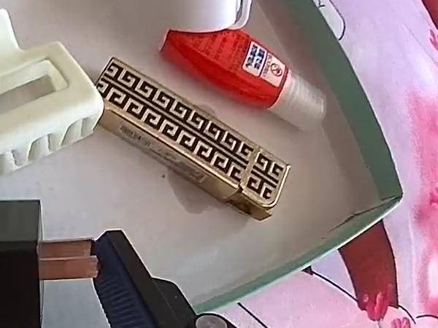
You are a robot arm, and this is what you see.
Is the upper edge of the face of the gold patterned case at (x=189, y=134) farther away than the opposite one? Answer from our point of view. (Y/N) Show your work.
Normal (right, down, forward): [0.37, -0.27, -0.89]
Result: Y
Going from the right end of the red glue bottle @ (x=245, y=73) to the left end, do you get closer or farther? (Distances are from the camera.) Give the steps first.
Ends: left (x=165, y=36); right (x=324, y=114)
Axis, right to left (right, down, forward): [-0.88, -0.40, -0.25]
Result: closer
